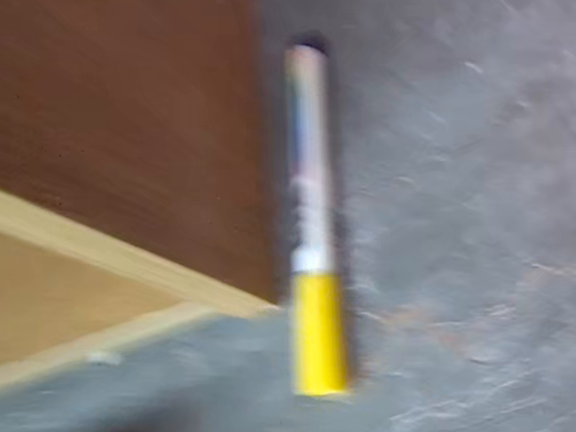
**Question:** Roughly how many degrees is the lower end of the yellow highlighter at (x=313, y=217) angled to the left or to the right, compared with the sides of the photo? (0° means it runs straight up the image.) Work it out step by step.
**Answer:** Ends: lower (x=319, y=398); upper (x=307, y=38)
Result: 2° to the right.

